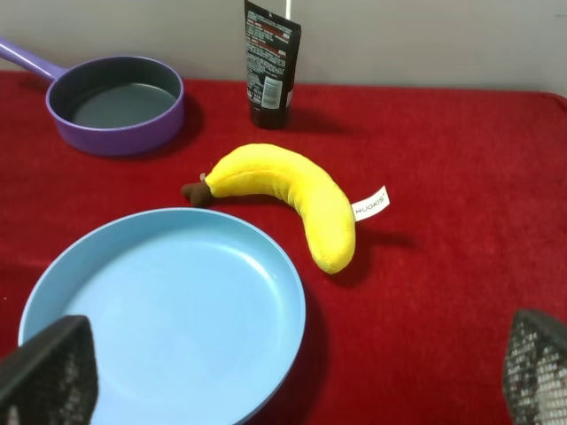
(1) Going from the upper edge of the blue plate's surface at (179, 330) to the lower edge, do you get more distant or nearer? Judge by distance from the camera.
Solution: nearer
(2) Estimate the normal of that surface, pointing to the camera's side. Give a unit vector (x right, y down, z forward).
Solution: x=0.03, y=-0.68, z=-0.74
